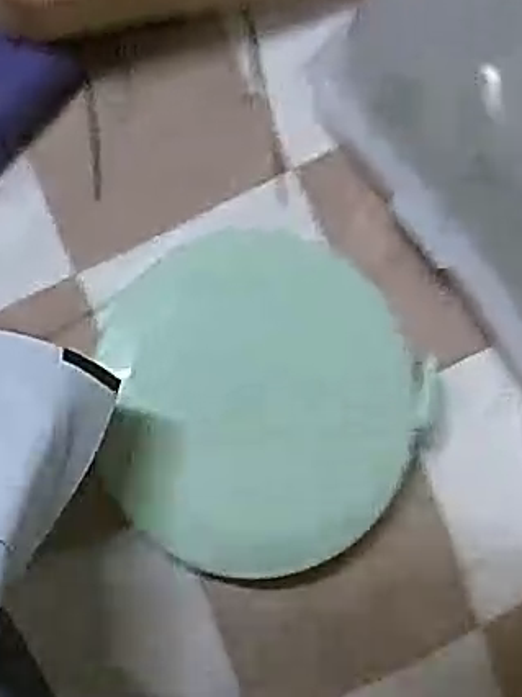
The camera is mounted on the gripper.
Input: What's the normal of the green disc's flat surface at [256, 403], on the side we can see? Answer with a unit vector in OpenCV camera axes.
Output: [0.16, -0.10, -0.98]
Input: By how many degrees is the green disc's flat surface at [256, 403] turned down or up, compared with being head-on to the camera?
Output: 3° up
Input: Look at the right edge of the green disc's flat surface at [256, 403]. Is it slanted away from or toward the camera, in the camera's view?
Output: Away
